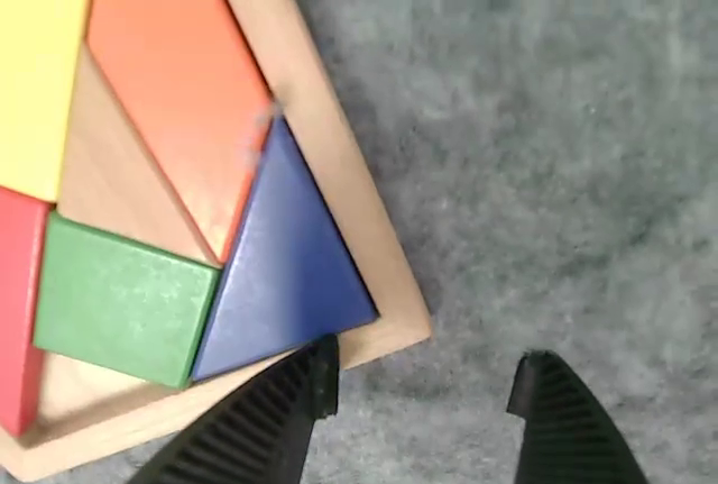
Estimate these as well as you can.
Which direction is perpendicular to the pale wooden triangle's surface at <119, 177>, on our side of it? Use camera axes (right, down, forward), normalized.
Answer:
[-0.04, 0.36, -0.93]
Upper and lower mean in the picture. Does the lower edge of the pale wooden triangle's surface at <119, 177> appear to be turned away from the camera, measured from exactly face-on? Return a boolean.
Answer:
True
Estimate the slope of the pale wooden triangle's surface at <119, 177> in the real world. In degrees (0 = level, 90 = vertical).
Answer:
1°
